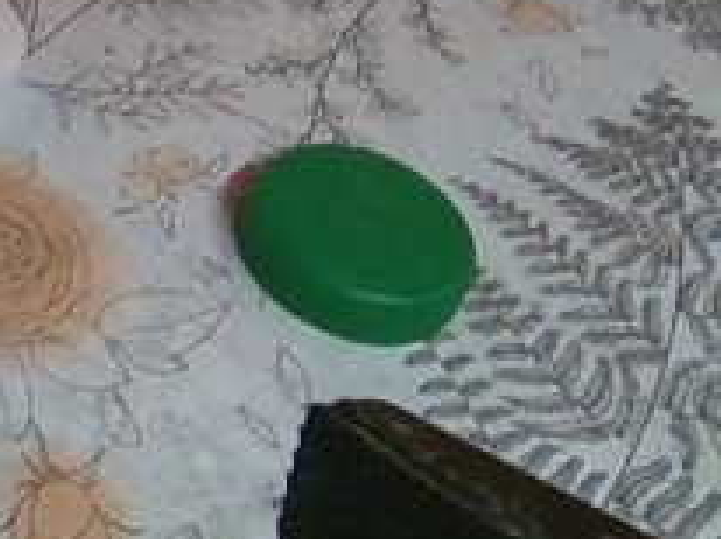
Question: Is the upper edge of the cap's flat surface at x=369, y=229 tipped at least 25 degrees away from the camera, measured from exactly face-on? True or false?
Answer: True.

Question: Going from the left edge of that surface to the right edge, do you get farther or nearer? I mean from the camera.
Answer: Farther.

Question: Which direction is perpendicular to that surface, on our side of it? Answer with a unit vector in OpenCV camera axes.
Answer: [0.31, -0.61, -0.73]

